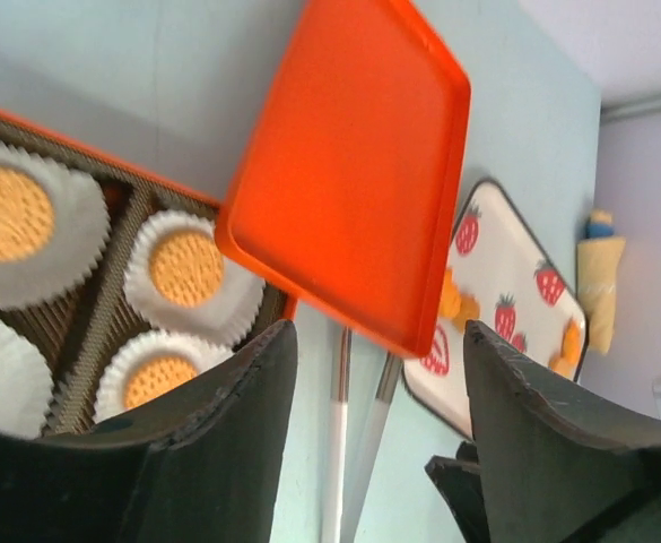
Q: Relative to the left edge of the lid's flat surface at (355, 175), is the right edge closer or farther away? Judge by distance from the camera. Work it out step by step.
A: Normal (right, down, forward): (0.63, -0.12, -0.77)
Result: farther away
